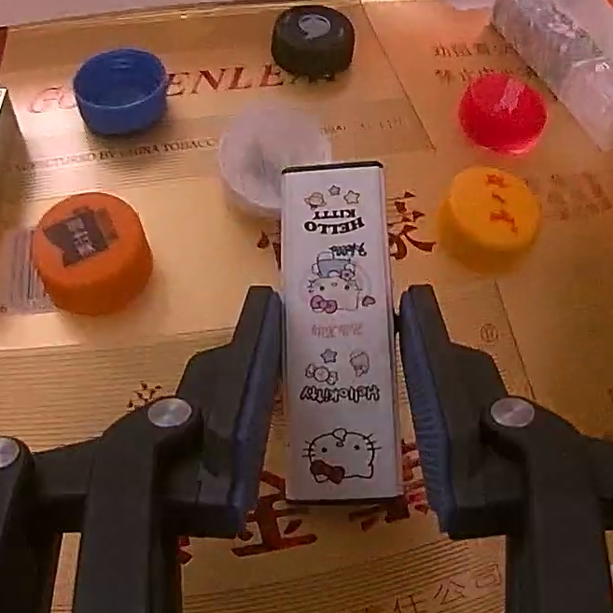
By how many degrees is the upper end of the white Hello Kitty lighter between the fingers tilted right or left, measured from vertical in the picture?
Left by 3°.

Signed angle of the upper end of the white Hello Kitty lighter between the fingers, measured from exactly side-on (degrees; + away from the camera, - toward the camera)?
8

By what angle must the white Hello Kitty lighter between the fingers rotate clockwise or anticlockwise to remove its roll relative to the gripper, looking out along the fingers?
Turn it clockwise by 4°.

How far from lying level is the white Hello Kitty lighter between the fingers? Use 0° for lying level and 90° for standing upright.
16°.

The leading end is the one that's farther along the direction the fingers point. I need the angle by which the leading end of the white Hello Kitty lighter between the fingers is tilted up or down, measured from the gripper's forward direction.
Up by 50°.

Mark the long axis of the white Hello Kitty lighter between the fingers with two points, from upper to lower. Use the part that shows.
(331, 164) and (347, 500)

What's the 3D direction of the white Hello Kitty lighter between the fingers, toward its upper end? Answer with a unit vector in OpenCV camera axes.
[-0.03, -0.98, 0.17]

